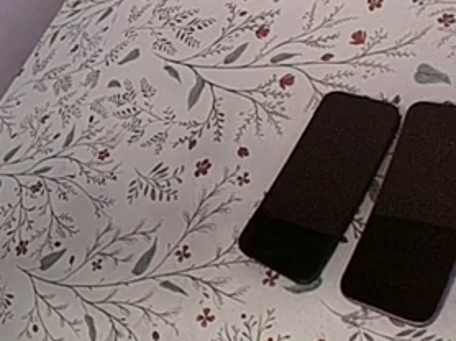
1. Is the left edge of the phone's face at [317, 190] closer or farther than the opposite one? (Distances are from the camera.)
Farther
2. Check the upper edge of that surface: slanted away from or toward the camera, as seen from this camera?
Away
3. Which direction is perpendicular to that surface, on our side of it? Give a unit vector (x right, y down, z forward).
(-0.41, -0.50, -0.76)
